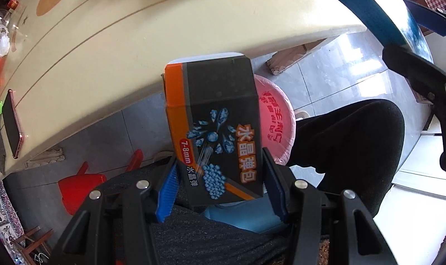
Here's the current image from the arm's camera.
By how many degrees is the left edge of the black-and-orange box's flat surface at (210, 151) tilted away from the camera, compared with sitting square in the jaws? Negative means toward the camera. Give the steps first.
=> Normal (right, down, forward): (0.08, 0.31, -0.95)
Line between the fingertips: (1.00, 0.00, 0.01)
Result: -4
